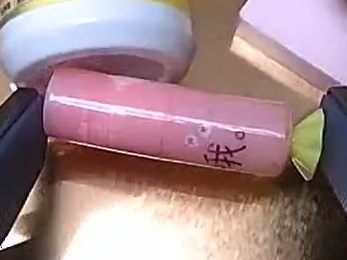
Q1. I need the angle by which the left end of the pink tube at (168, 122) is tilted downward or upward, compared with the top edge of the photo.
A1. 10 deg upward

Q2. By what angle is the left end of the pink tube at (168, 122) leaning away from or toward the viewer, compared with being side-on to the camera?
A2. 2 deg away from the viewer

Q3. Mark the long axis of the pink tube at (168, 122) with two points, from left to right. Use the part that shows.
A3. (44, 98) and (292, 143)

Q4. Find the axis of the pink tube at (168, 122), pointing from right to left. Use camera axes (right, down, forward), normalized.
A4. x=-0.98, y=-0.18, z=0.03

